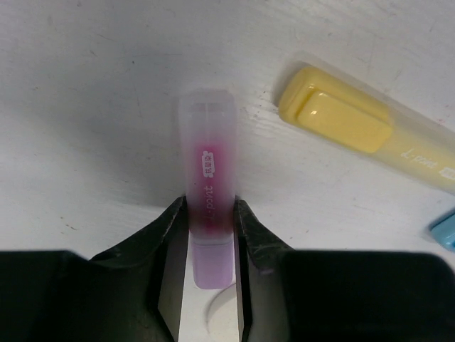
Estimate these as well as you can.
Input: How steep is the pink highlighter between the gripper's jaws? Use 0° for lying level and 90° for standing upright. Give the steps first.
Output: Ends: upper [207, 90]; lower [213, 288]
Axis, lower to upper (right, down, forward): (0.01, -0.87, -0.50)
Up: (0.08, 0.58, -0.81)
Result: 6 degrees.
